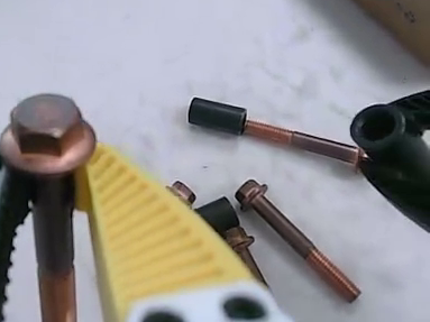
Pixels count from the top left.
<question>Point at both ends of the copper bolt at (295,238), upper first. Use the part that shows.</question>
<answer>(242,185) and (355,299)</answer>
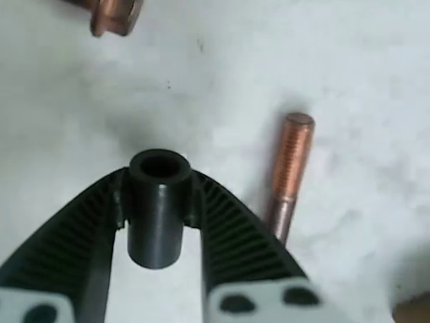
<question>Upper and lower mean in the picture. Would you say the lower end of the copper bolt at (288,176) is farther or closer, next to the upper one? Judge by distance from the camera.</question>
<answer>farther</answer>
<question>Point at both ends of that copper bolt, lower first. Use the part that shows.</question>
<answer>(274,241) and (302,113)</answer>
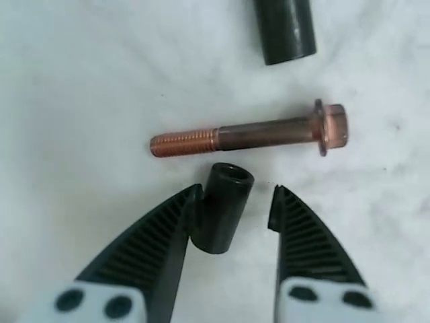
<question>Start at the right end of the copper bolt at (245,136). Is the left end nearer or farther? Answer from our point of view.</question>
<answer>farther</answer>
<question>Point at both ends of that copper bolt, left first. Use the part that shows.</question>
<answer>(149,147) and (347,124)</answer>
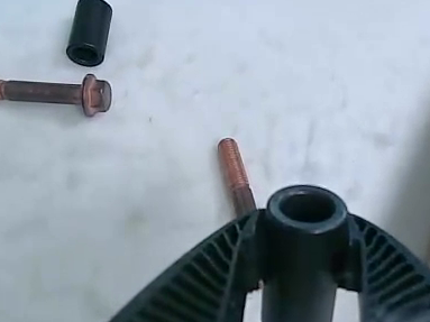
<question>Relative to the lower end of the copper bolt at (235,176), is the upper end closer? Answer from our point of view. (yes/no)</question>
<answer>no</answer>
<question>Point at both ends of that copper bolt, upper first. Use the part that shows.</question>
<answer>(223,138) and (248,214)</answer>
